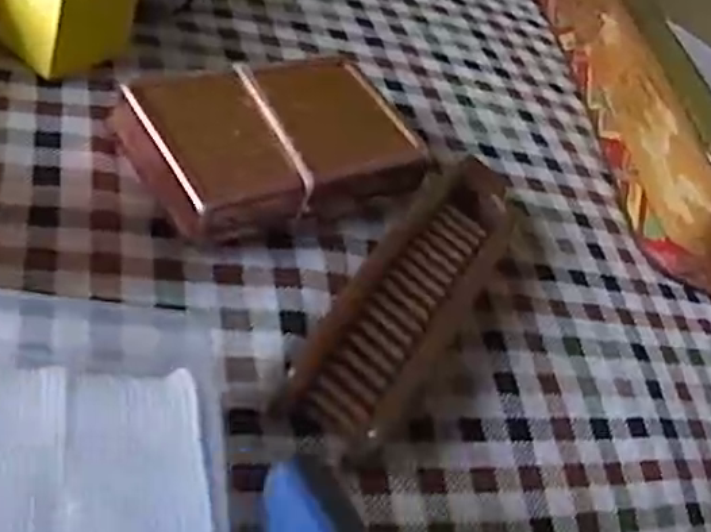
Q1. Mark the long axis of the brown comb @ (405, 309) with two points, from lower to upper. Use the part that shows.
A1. (314, 445) and (489, 168)

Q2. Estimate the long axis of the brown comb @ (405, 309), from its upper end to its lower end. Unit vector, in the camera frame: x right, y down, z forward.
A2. (-0.41, 0.53, -0.74)

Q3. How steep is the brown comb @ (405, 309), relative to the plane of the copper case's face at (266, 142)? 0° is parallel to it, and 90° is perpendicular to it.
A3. 4 deg

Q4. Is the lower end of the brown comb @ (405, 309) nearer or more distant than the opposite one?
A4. nearer

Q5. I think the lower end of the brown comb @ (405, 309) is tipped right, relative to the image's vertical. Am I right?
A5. no

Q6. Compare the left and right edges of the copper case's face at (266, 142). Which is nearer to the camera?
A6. left

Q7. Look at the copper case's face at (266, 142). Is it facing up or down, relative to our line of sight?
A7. up

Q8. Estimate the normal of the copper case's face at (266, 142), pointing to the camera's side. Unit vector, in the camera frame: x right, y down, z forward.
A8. (0.44, -0.54, -0.72)

